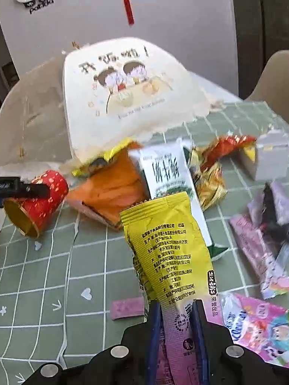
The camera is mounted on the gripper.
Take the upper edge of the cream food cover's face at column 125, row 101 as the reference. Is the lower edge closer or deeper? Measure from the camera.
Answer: Closer
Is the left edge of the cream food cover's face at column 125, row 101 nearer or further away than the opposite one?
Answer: Nearer
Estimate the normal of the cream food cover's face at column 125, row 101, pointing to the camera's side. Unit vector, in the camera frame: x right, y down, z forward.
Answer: x=0.35, y=-0.08, z=-0.93
